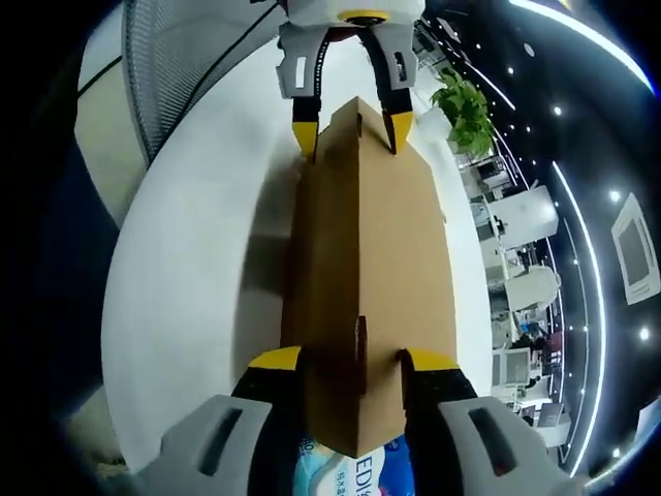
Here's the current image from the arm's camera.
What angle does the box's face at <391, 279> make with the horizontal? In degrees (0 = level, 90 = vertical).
4 degrees
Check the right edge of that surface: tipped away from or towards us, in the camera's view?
away
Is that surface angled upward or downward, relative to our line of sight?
up
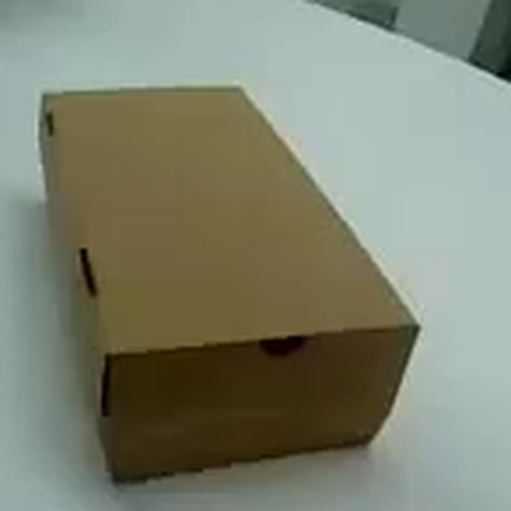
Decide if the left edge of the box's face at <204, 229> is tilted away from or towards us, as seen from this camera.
towards
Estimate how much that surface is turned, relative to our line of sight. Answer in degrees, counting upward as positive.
58
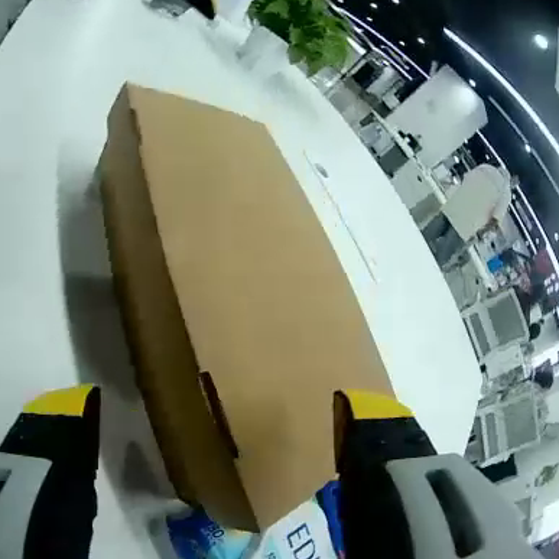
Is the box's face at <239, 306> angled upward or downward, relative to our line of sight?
up
